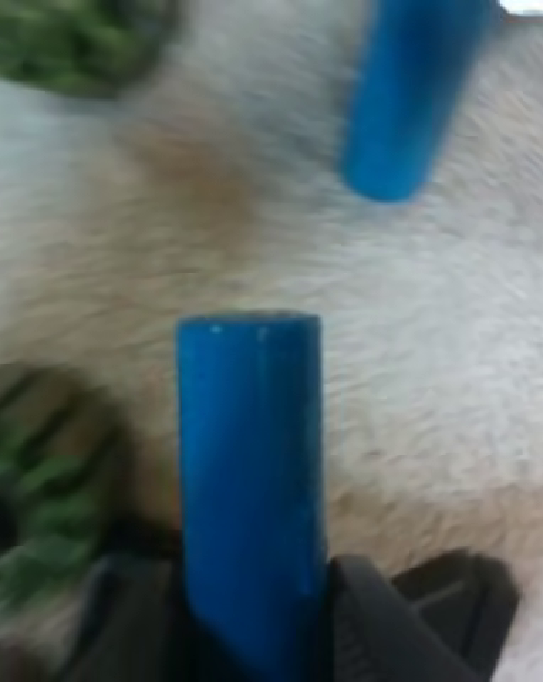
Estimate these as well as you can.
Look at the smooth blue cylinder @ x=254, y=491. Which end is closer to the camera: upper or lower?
upper
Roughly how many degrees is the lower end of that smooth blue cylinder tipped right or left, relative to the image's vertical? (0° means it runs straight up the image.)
right by 3 degrees
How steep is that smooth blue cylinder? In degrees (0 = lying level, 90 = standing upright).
10 degrees
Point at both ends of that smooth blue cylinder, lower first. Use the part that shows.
x=263, y=681 and x=246, y=314
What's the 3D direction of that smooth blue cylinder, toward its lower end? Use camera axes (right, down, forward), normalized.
(0.04, 0.99, 0.11)
